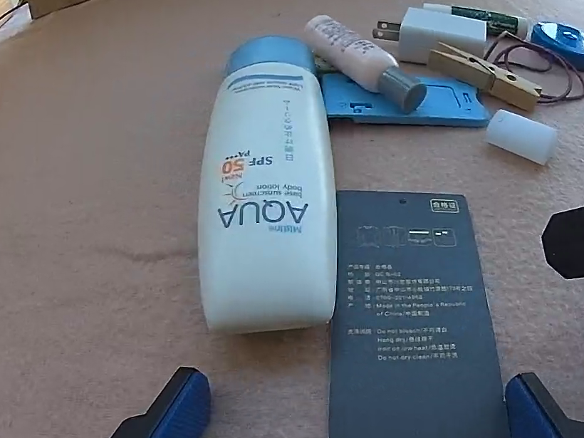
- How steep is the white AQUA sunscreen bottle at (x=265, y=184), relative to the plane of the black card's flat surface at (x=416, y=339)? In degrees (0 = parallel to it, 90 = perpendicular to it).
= 6°.
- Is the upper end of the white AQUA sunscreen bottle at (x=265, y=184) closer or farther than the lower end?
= Farther.
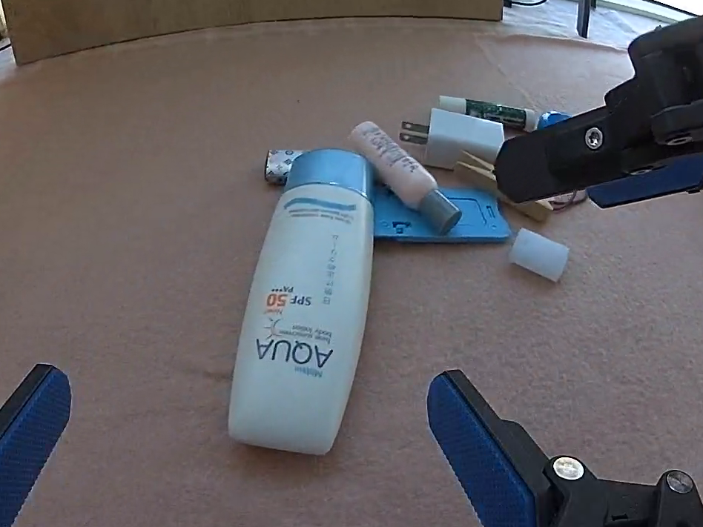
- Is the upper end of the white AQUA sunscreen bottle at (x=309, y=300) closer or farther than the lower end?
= Farther.
